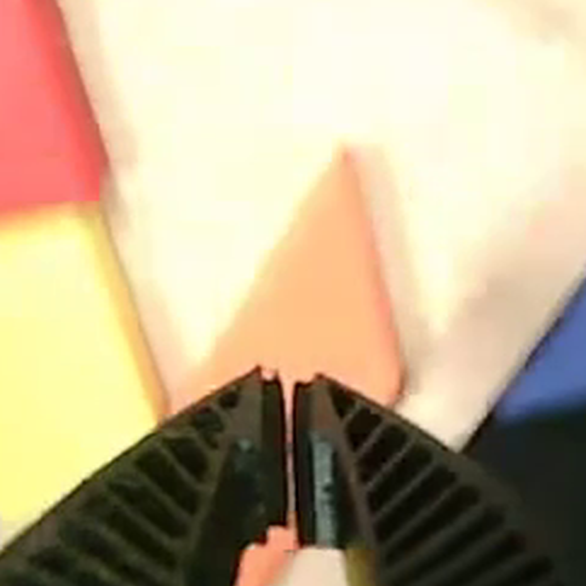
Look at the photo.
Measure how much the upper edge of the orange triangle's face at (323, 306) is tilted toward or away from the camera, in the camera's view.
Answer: Toward the camera by 21 degrees.
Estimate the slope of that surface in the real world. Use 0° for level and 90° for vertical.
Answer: 4 degrees.
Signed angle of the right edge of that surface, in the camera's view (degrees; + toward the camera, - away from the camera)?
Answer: 7
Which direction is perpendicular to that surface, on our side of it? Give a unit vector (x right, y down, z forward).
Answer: x=-0.14, y=0.35, z=-0.93
